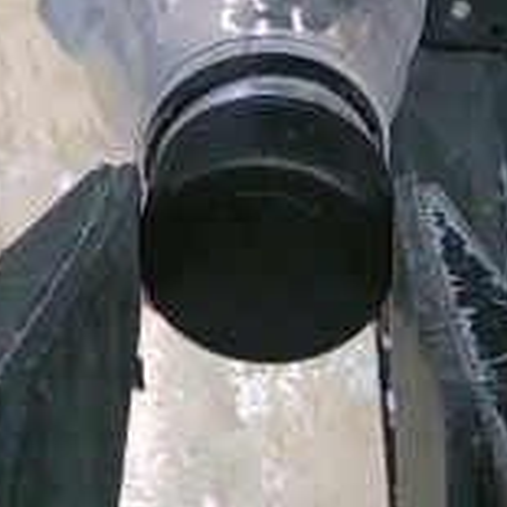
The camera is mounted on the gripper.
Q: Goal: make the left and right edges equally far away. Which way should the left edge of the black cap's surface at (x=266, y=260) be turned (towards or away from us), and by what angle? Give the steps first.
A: Normal (right, down, forward): (-0.07, 0.52, -0.85)
Result: turn it 4° towards us
